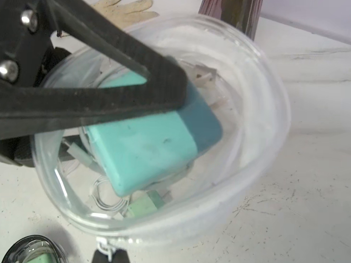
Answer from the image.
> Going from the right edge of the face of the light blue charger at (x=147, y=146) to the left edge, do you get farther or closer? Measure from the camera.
Closer.
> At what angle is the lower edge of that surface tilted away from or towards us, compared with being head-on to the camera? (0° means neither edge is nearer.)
Towards by 10 degrees.
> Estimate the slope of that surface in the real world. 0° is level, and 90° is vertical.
18 degrees.
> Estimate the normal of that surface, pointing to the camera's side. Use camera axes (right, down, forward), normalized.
(0.25, -0.23, -0.94)
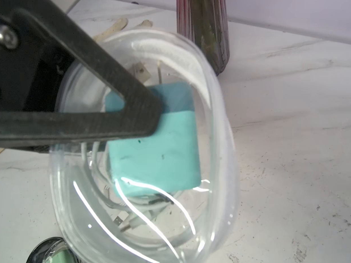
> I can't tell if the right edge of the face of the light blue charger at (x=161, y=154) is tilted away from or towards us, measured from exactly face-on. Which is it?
Towards.
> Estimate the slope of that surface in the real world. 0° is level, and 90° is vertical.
23 degrees.
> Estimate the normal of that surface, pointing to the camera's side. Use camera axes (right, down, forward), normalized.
(-0.08, -0.14, -0.99)
